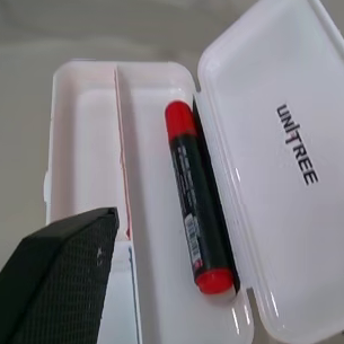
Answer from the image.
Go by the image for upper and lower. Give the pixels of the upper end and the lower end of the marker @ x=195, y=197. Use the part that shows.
x=175, y=101 and x=215, y=294

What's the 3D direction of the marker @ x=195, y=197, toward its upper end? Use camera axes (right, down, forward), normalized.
(-0.14, -0.78, 0.61)

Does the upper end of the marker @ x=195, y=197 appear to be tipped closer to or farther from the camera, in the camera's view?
farther

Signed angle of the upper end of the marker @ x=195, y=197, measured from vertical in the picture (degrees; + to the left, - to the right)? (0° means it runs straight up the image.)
12

